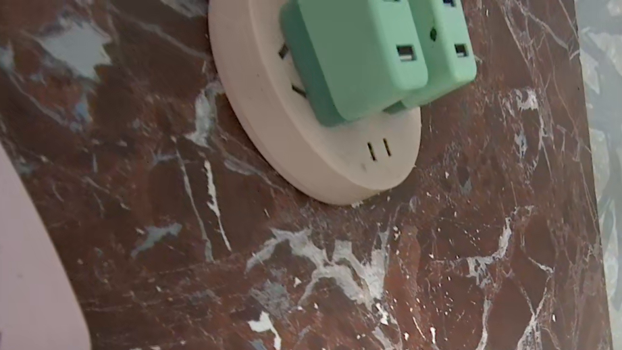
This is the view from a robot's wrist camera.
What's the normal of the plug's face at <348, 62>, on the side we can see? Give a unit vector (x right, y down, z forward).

[-0.66, 0.26, -0.70]

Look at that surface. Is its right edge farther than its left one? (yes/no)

no

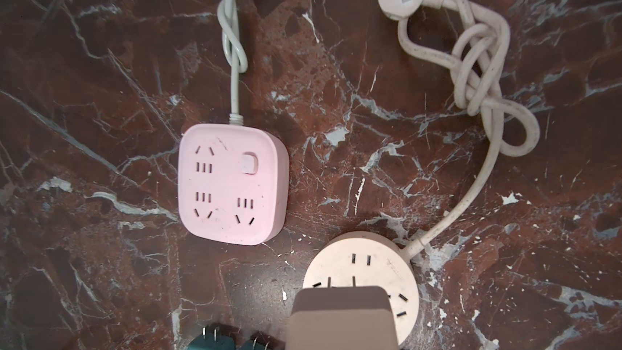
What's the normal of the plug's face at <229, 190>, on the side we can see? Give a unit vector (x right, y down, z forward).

[-0.30, -0.04, -0.95]

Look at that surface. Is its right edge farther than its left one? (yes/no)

no

